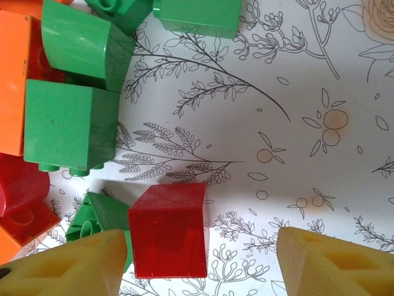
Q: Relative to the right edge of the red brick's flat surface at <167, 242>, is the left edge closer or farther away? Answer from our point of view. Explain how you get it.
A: Normal (right, down, forward): (-0.08, 0.11, -0.99)
Result: Farther away.
